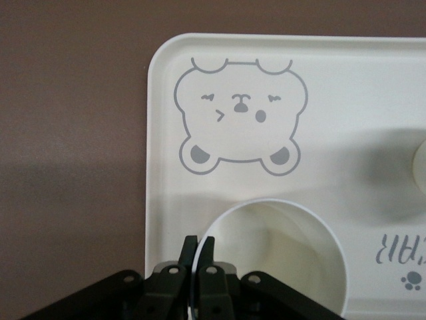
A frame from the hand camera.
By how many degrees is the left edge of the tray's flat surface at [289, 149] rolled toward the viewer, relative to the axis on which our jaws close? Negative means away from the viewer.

0

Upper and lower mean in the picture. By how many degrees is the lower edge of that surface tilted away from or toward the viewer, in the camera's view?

Toward the viewer by 2°

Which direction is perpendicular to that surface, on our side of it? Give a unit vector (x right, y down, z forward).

x=0.00, y=0.00, z=-1.00

